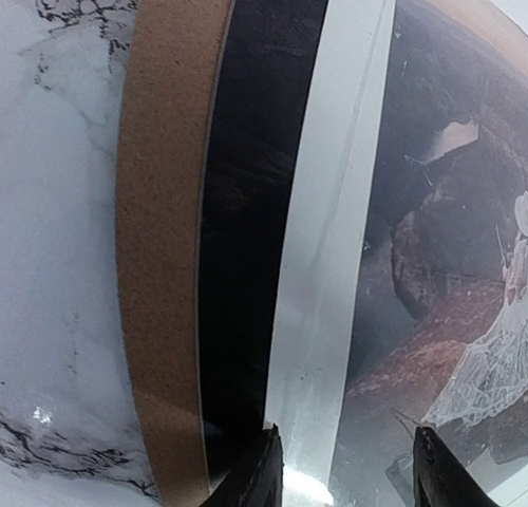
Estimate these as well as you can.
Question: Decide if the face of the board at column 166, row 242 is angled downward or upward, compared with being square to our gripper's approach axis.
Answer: Up

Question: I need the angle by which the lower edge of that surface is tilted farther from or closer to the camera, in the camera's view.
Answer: 2° farther

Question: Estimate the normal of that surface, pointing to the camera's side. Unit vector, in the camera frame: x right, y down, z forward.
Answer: (0.33, 0.07, -0.94)

